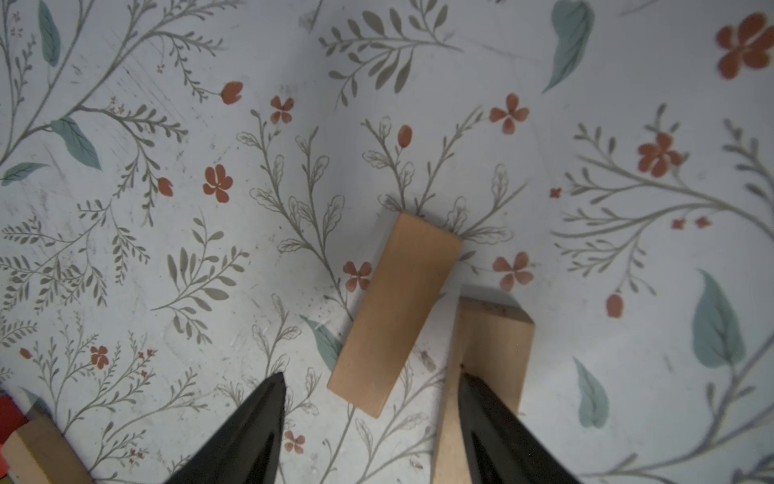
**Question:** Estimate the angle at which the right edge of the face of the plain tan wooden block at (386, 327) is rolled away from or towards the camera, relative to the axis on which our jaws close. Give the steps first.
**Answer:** Normal (right, down, forward): x=-0.18, y=0.11, z=-0.98
Line between the fingertips: x=1.00, y=0.01, z=0.03
Result: 12 deg towards.

